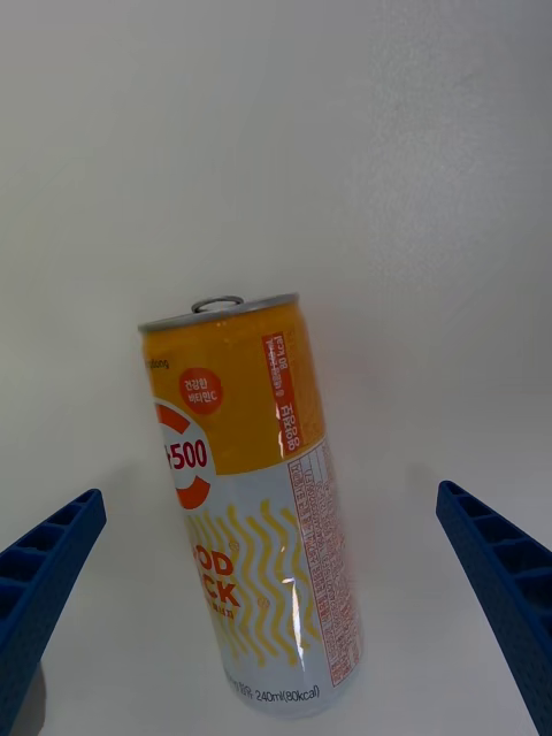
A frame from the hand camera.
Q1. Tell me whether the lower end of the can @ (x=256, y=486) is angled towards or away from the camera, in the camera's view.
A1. Away

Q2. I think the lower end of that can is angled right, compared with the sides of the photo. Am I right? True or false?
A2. True

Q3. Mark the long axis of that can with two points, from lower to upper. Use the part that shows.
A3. (x=302, y=716) and (x=218, y=297)

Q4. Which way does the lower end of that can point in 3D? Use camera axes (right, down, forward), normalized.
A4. [0.18, 0.97, 0.15]

